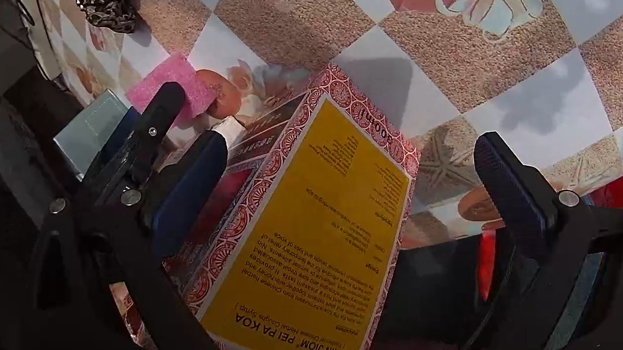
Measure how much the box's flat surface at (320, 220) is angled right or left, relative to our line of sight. Right by 39°
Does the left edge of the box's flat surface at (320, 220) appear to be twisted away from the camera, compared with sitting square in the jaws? No
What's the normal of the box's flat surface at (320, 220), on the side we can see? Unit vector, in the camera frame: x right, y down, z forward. x=0.60, y=-0.19, z=-0.77
